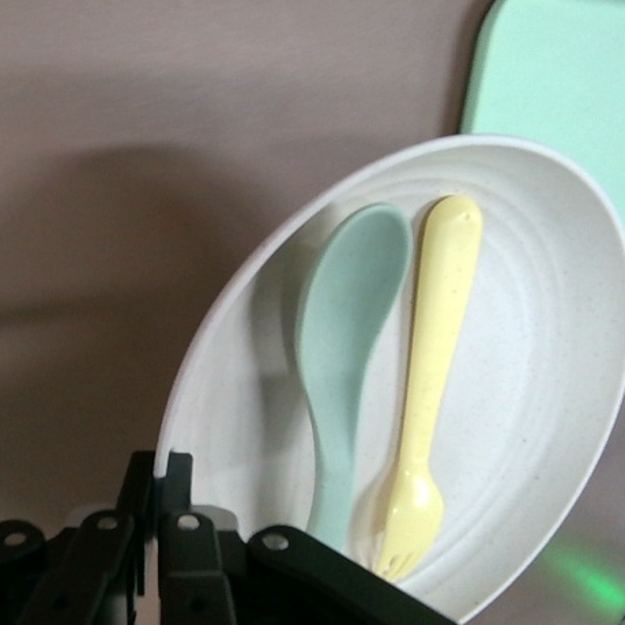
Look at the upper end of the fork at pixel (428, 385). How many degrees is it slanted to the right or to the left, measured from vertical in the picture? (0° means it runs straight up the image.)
8° to the right
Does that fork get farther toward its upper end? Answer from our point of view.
no
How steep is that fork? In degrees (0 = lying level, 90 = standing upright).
4°
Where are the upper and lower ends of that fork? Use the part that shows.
(454, 196) and (399, 583)
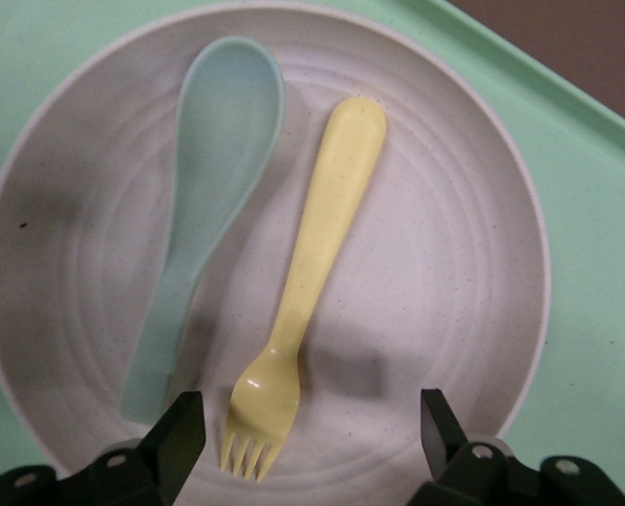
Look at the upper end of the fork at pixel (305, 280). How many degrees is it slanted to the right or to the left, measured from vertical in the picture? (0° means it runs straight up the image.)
19° to the right
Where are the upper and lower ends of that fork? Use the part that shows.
(366, 98) and (239, 477)
